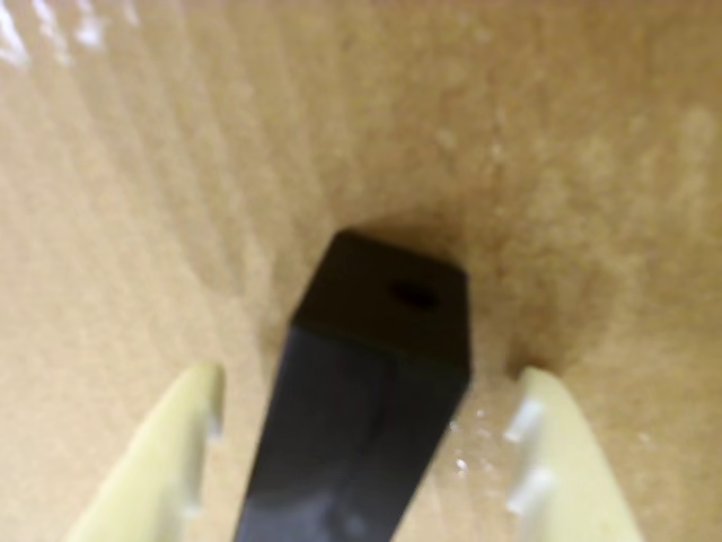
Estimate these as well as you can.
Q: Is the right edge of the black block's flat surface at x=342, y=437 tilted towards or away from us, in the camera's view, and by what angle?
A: 14 deg towards us
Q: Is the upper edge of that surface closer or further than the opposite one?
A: closer
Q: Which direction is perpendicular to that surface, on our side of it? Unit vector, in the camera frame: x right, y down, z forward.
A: x=-0.17, y=0.45, z=-0.88
